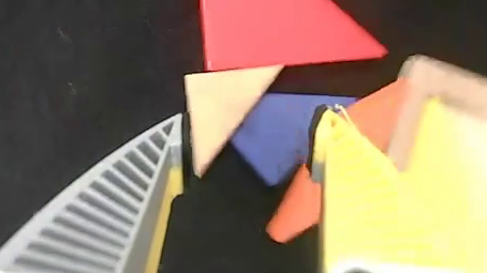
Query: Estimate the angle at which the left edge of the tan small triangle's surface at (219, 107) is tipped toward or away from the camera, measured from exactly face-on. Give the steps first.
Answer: Normal (right, down, forward): x=0.19, y=0.16, z=-0.97
Result: Toward by 8 degrees.
